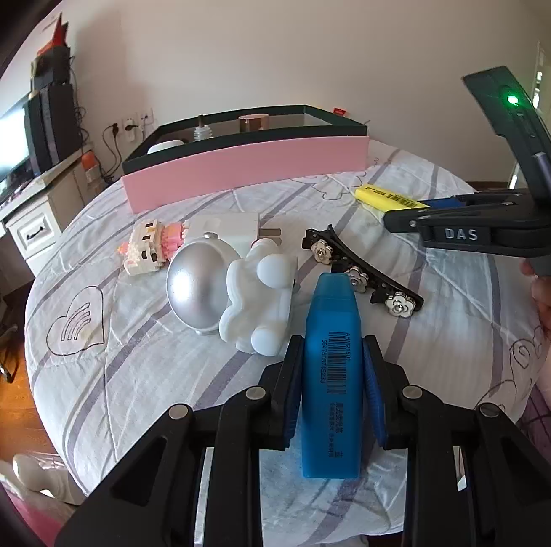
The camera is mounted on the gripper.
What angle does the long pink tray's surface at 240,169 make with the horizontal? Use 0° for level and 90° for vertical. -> 88 degrees
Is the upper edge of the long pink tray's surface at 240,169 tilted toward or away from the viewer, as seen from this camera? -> Toward
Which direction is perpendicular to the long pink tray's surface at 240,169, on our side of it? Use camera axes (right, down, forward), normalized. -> [0.25, 0.62, -0.75]
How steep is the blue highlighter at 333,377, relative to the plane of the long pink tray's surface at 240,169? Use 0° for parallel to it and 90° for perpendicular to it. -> 63 degrees
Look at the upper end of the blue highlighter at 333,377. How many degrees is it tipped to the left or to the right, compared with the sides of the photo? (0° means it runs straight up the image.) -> Right by 2 degrees
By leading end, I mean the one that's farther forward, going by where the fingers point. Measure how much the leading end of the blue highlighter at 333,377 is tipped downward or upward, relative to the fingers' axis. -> Up by 39 degrees
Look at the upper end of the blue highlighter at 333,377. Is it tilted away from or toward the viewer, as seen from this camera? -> Away
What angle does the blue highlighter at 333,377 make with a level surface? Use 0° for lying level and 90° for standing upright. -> 11 degrees
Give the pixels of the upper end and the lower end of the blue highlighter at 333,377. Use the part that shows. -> 336,273 and 329,478
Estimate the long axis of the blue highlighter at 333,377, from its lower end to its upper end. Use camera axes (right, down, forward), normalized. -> [0.16, -0.80, 0.58]
